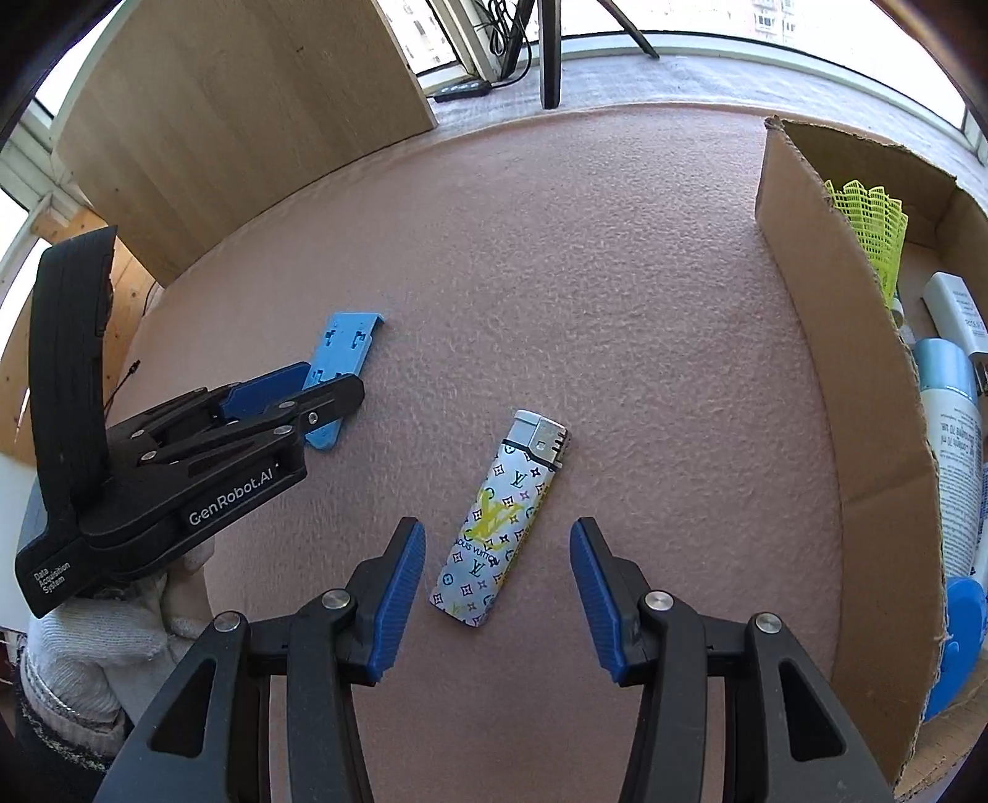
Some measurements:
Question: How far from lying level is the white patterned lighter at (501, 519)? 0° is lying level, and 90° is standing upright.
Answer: 0 degrees

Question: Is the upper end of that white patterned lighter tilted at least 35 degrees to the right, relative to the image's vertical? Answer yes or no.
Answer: no

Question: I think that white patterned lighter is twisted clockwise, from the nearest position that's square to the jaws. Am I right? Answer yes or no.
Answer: yes

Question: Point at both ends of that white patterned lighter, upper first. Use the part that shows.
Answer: (547, 418) and (452, 617)

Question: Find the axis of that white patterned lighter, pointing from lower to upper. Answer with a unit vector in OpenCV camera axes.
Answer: (0.43, -0.88, 0.21)

